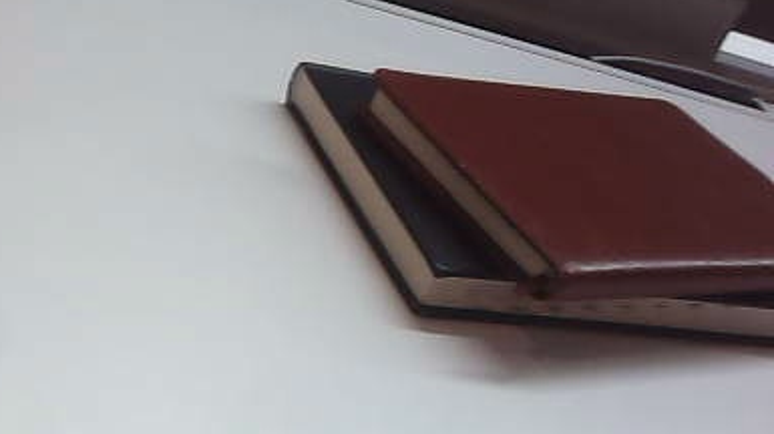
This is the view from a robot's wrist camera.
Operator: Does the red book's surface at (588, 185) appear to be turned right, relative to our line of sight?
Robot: Yes
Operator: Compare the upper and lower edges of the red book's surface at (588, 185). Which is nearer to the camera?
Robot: Lower
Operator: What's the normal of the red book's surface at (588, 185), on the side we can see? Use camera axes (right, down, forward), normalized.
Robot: [0.41, -0.79, -0.45]
